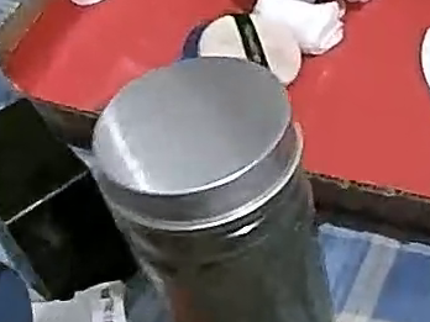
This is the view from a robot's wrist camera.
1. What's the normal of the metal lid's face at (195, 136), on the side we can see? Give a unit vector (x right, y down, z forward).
(-0.23, -0.69, -0.69)
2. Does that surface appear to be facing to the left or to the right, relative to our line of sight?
Left
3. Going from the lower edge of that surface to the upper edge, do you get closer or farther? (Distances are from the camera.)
Farther
